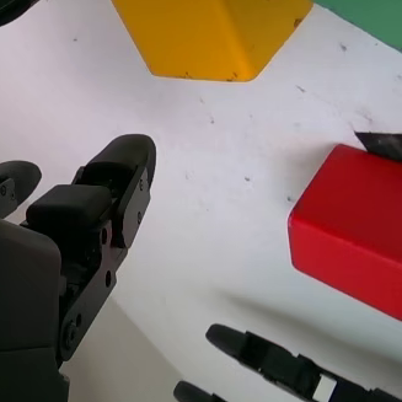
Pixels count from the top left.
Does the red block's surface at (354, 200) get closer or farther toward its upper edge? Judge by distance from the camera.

Farther.

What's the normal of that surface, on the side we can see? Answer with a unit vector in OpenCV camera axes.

x=-0.12, y=-0.59, z=-0.80

